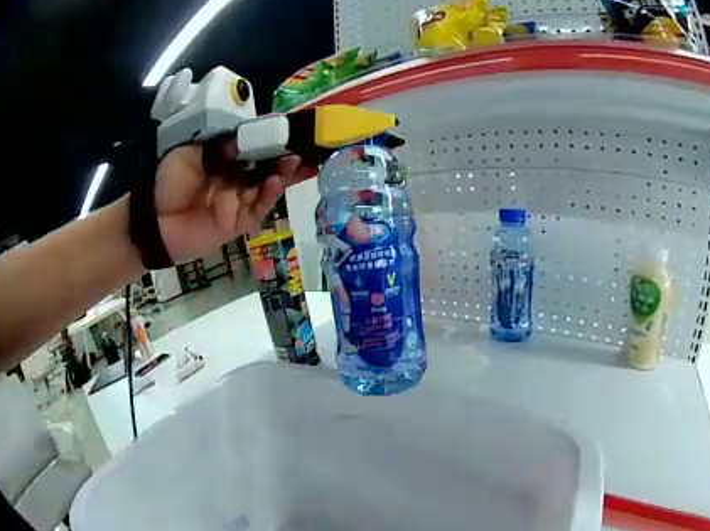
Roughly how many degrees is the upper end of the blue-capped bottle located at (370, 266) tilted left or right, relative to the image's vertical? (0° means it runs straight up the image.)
8° left.

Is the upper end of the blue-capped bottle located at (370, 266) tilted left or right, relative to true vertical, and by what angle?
1° left.

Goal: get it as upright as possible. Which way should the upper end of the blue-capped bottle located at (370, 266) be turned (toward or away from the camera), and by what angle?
Turn it 7° toward the camera.

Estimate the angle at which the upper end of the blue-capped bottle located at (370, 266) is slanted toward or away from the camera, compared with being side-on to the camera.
3° toward.

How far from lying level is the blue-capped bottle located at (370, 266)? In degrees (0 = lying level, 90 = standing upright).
83°.

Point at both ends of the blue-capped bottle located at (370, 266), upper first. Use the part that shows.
(353, 140) and (391, 393)

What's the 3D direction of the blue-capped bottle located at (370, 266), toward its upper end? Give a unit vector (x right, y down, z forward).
(-0.16, -0.99, -0.03)

